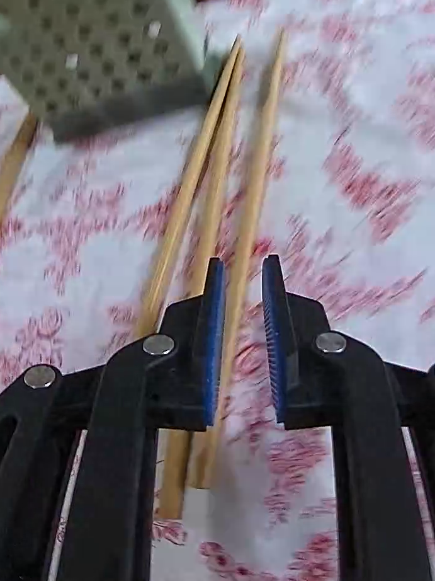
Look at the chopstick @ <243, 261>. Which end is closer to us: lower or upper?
lower

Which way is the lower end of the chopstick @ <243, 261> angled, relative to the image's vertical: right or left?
left

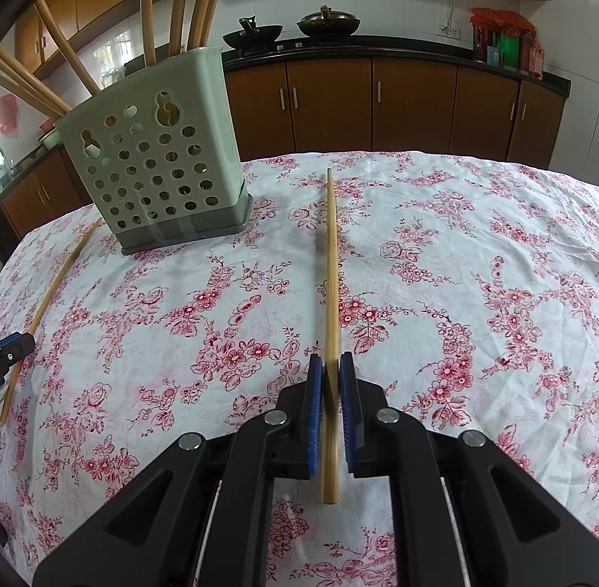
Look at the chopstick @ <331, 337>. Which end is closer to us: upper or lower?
lower

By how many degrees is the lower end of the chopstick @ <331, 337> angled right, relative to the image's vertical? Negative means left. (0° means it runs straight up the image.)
0

